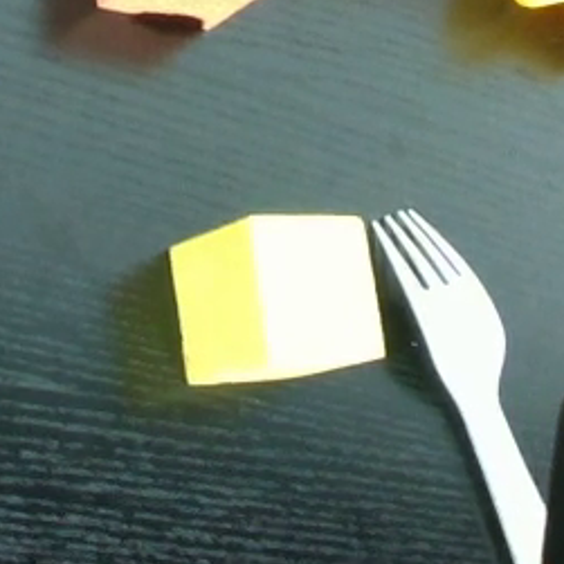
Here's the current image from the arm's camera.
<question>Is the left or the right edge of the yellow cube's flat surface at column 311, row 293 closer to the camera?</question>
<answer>The left edge.</answer>
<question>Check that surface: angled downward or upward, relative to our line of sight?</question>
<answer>Upward.</answer>
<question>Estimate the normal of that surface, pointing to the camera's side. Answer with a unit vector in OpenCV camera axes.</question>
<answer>x=0.61, y=-0.19, z=-0.77</answer>
